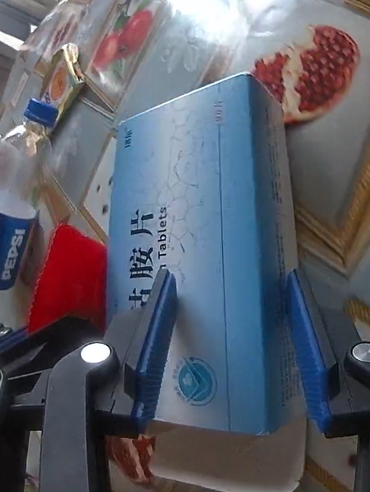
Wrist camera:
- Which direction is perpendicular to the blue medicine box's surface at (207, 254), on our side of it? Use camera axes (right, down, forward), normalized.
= (-0.61, -0.18, -0.77)
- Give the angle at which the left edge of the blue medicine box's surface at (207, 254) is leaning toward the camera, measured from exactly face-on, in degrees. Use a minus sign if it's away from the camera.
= -35
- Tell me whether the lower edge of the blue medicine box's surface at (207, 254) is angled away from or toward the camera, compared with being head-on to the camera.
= toward
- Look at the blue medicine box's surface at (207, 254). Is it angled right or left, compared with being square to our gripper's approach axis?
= left
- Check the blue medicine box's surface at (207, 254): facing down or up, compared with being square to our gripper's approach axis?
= up
